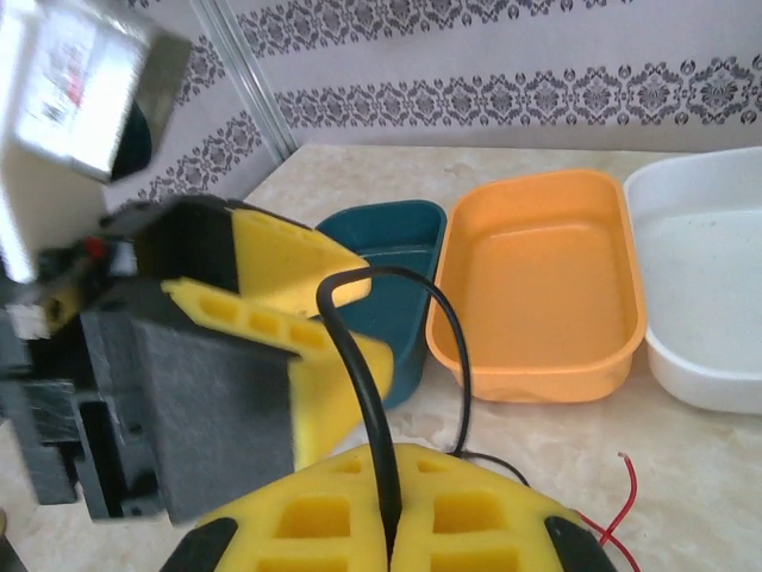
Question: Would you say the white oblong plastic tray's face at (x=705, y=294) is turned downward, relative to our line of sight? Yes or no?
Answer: No

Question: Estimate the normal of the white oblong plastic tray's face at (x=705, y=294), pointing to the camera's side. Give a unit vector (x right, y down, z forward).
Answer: [-0.32, -0.68, -0.66]

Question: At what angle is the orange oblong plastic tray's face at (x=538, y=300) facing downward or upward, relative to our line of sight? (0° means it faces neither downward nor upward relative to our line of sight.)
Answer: Up by 42 deg

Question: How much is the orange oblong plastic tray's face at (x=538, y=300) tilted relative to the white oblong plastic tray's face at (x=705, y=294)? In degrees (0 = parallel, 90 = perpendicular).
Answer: 2 deg

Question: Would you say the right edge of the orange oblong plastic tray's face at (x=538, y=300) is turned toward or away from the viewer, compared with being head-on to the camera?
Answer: Toward

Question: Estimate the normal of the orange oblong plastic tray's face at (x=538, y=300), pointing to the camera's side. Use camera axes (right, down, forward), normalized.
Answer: [-0.35, -0.68, -0.64]

